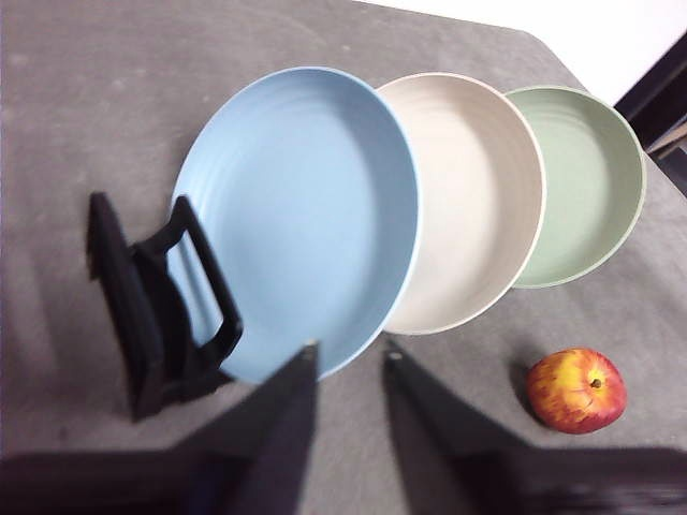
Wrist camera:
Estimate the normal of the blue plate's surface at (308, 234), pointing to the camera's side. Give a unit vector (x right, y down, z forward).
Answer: x=-0.48, y=-0.16, z=-0.86
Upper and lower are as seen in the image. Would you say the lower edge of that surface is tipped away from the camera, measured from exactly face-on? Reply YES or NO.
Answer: NO
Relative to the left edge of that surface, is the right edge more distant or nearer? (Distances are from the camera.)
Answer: nearer
